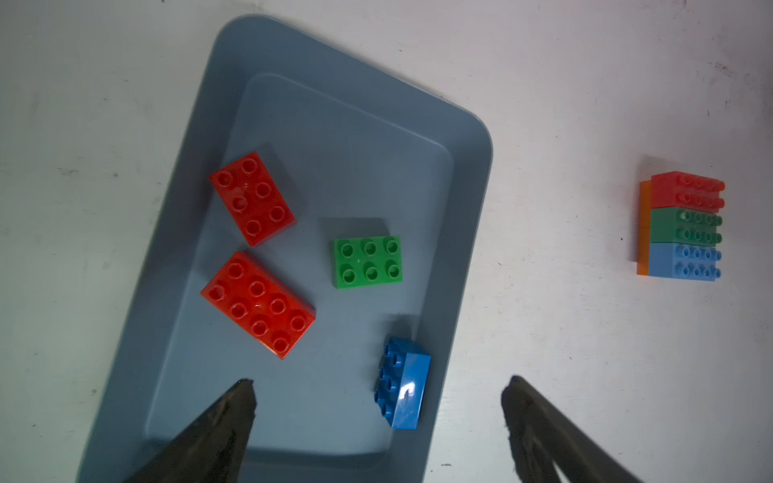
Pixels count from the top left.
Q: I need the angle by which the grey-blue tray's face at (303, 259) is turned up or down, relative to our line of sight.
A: 3° down
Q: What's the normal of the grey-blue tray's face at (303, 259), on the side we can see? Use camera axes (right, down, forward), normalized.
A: x=0.30, y=0.00, z=-0.96
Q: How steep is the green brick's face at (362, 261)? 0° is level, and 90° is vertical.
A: 3°
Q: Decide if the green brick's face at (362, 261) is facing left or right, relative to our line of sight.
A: Right
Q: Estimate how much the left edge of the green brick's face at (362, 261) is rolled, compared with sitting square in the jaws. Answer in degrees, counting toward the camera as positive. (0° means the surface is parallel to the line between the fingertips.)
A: 17
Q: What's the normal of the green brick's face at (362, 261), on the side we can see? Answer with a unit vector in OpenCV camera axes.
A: x=0.31, y=-0.04, z=-0.95
